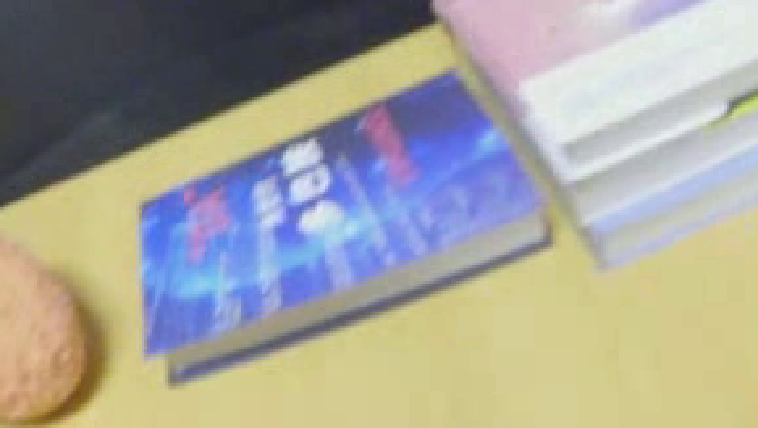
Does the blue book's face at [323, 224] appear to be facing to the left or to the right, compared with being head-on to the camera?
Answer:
left
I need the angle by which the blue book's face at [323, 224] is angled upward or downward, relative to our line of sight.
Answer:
44 deg up
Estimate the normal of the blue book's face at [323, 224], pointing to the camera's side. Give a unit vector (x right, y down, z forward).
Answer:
x=-0.29, y=-0.67, z=-0.68
